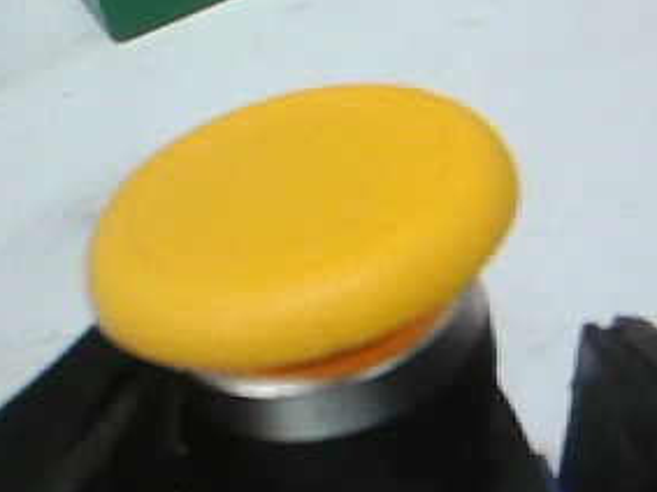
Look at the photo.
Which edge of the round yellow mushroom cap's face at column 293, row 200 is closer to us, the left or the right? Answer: The right edge.
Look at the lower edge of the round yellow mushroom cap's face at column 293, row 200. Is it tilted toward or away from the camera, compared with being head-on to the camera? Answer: Toward the camera.
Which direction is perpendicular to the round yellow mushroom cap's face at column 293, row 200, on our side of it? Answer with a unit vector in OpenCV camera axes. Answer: [-0.16, -0.79, -0.60]
